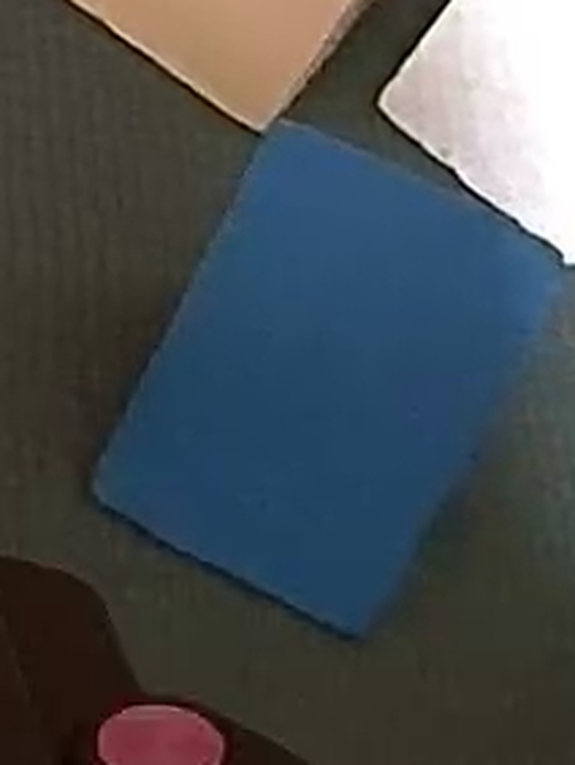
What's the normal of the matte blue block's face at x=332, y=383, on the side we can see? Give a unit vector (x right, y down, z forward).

(0.02, 0.18, -0.98)

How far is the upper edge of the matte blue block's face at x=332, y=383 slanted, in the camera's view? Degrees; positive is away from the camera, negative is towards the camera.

-10

